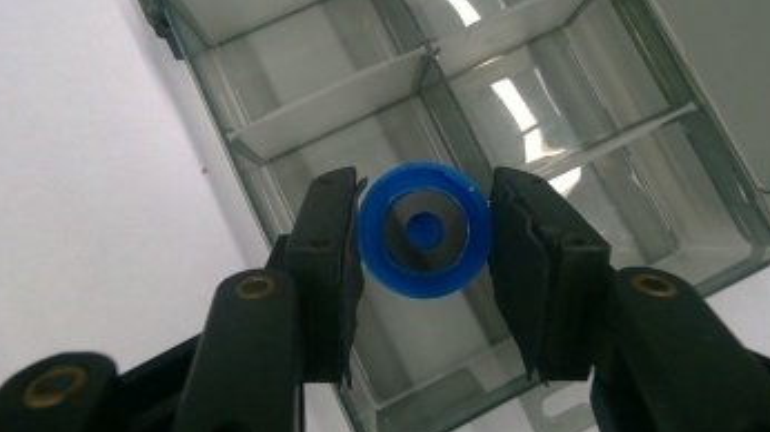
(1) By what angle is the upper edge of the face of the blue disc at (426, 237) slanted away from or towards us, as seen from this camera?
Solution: 6 degrees towards
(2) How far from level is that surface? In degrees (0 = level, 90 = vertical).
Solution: 6 degrees
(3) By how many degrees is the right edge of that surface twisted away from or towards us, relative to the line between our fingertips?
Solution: 2 degrees towards
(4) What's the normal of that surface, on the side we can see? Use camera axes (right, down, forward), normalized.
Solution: x=-0.02, y=0.06, z=-1.00
